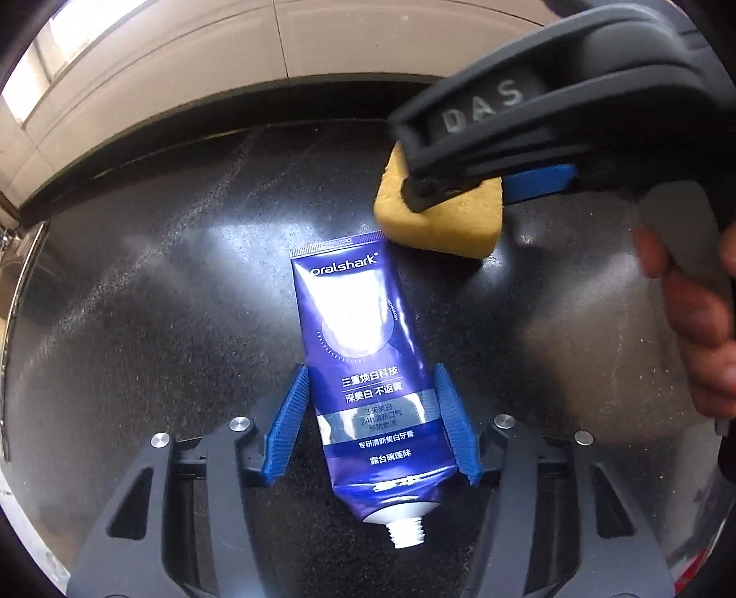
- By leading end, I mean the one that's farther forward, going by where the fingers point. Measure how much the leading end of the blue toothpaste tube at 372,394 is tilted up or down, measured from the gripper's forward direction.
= 46° up
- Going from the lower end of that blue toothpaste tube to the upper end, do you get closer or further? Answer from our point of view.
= Further
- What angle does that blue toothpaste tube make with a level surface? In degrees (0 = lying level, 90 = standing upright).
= 6°
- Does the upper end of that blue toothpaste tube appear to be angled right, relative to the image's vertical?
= No
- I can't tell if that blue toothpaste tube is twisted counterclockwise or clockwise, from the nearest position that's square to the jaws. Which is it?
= Counterclockwise
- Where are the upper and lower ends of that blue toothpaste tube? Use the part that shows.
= 333,238 and 414,545
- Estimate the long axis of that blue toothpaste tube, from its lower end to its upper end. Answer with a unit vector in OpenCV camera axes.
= (-0.24, -0.85, 0.47)
